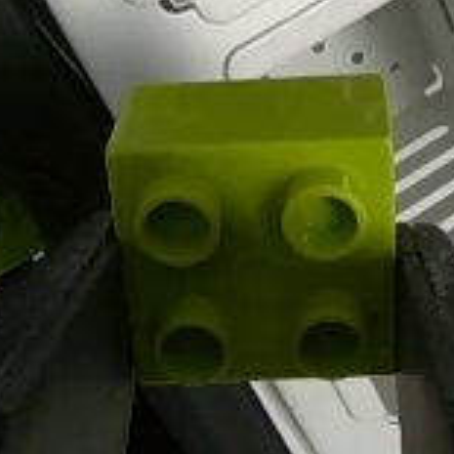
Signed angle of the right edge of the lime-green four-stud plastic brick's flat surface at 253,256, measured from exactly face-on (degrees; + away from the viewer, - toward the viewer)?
-3
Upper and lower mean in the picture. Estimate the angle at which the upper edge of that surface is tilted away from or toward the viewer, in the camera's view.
toward by 29 degrees
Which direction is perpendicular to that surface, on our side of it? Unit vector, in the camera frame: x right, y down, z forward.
(-0.07, 0.46, -0.89)
